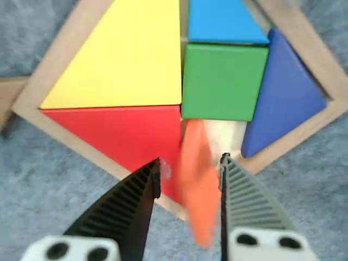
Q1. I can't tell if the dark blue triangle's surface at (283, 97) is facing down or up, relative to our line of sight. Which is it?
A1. Down.

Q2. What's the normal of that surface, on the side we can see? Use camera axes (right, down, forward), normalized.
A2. [0.03, 0.51, -0.86]

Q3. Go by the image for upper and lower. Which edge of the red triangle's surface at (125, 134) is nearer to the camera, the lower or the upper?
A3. Upper.

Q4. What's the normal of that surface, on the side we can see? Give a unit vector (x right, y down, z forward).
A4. [-0.01, 0.53, -0.85]

